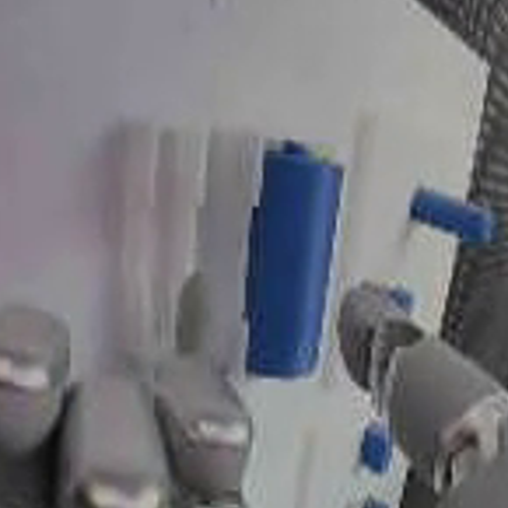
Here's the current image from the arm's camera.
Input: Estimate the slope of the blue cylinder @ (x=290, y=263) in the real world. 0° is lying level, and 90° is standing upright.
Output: 2 degrees
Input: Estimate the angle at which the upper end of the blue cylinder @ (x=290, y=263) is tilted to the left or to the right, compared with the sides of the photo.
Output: right by 8 degrees
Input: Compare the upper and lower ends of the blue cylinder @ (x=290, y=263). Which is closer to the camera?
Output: upper
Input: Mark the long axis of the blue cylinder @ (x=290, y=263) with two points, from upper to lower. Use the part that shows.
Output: (x=305, y=147) and (x=275, y=378)
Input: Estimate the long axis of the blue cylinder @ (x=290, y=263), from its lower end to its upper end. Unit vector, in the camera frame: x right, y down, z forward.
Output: (0.13, -0.96, -0.24)
